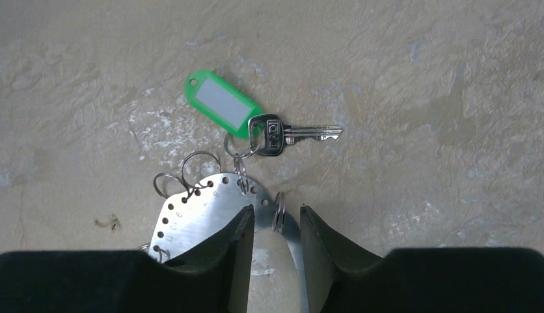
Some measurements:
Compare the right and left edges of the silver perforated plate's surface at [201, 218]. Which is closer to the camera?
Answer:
The right edge.
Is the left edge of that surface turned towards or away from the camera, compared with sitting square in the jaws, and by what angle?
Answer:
Away from the camera by 5 degrees.
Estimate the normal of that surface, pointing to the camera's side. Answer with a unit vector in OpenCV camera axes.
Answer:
x=-0.10, y=0.06, z=-0.99
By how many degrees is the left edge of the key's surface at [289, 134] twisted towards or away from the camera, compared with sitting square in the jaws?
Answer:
0 degrees.
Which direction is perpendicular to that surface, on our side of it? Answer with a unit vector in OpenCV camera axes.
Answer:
x=-0.02, y=0.17, z=-0.98
